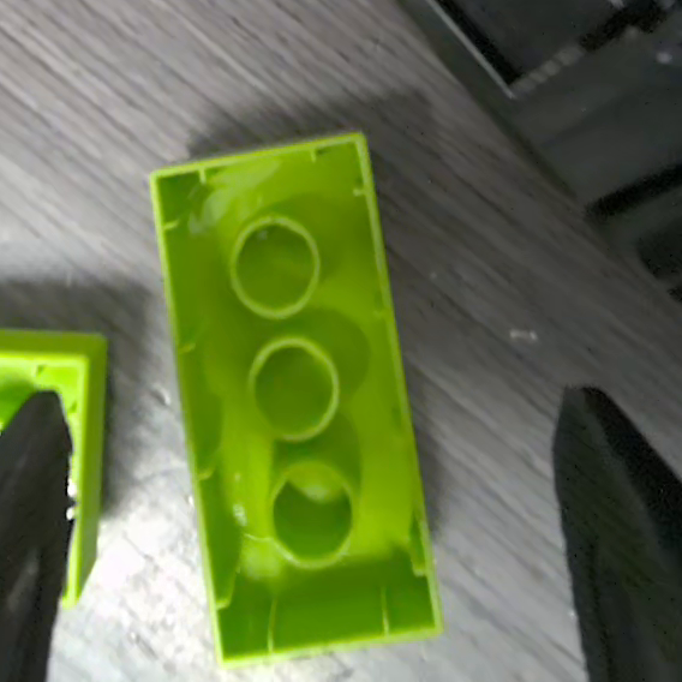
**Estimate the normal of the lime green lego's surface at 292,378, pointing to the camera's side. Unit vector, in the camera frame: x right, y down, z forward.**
x=-0.03, y=0.34, z=-0.94

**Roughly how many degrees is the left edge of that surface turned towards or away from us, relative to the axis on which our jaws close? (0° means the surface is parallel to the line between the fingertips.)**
4° away

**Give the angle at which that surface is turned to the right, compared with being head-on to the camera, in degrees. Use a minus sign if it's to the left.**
-5

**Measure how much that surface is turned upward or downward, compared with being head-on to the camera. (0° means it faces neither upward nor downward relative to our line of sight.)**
22° down

